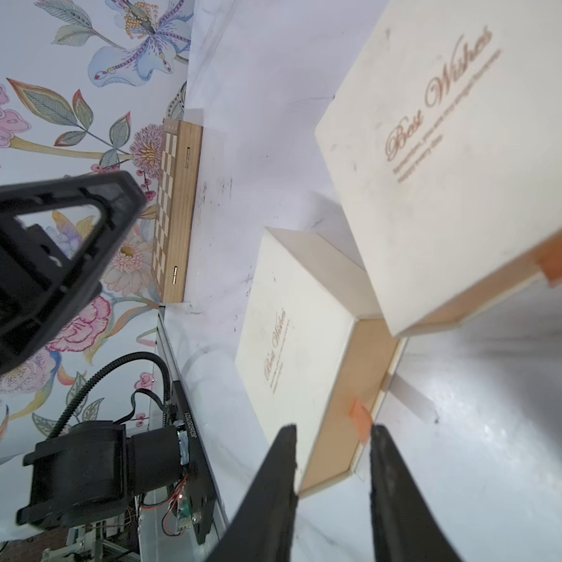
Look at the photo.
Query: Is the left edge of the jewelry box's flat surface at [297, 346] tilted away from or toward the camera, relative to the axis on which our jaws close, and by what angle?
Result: Away from the camera by 53 degrees
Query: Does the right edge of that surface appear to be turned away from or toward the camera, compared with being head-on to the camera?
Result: Toward the camera
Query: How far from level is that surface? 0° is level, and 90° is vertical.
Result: 2 degrees
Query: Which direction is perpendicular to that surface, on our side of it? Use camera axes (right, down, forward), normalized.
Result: x=-0.88, y=-0.04, z=-0.47
